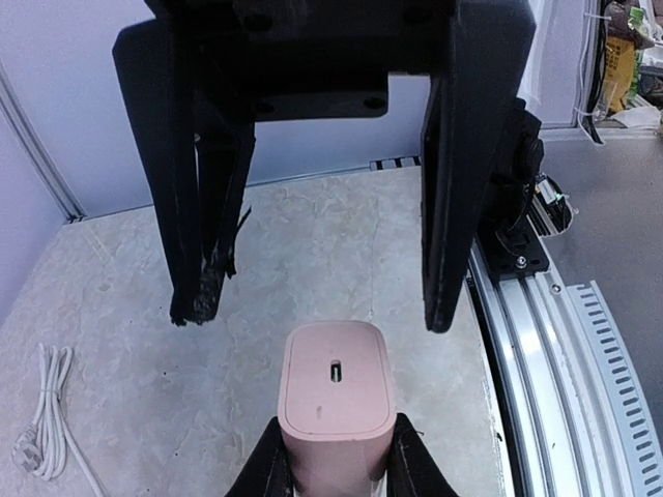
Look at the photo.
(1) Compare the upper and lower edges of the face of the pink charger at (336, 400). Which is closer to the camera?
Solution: lower
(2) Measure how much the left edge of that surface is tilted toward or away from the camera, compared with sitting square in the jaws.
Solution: away by 1 degree
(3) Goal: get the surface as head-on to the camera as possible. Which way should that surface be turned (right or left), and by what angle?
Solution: turn it right by 3 degrees
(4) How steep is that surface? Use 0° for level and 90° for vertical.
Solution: 13 degrees
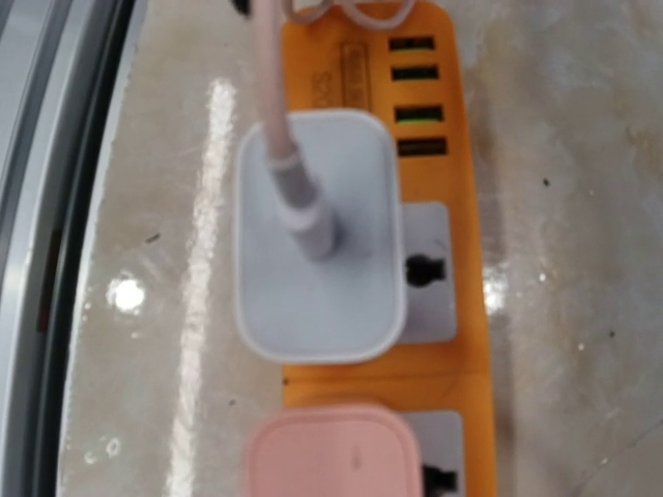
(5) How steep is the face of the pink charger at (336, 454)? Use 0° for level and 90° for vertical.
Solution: 3 degrees
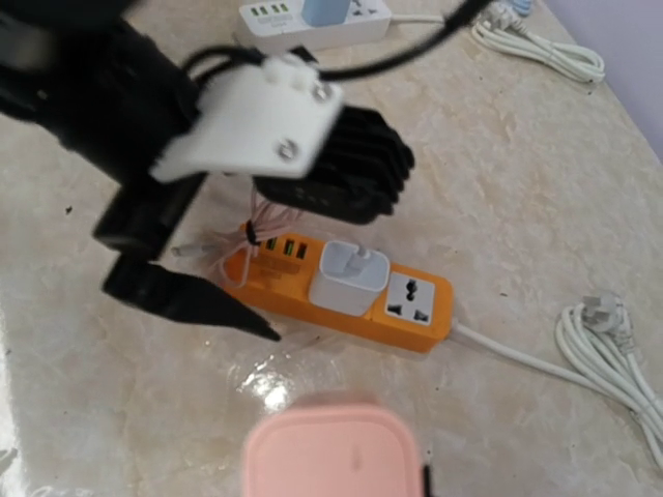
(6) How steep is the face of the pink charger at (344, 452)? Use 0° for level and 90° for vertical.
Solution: 18 degrees
